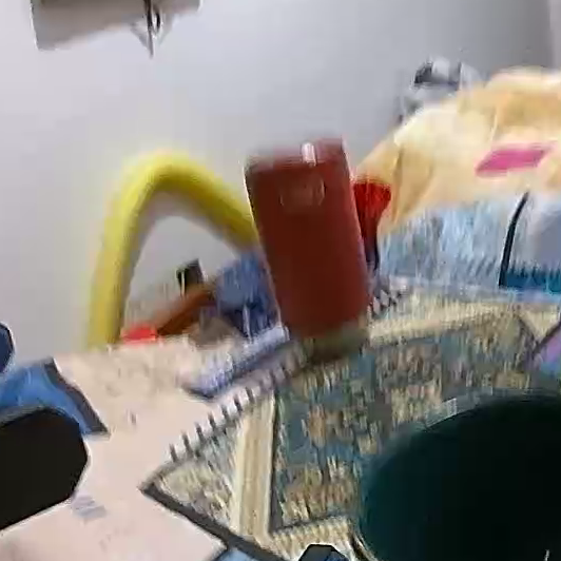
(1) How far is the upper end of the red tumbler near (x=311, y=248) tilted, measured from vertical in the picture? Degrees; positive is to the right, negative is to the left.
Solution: -11
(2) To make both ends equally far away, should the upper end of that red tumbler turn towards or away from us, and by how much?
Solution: turn it away from us by 17°
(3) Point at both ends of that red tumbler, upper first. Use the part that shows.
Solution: (x=294, y=144) and (x=333, y=352)
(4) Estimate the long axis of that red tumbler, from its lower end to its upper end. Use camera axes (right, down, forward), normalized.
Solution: (-0.22, -0.92, -0.33)
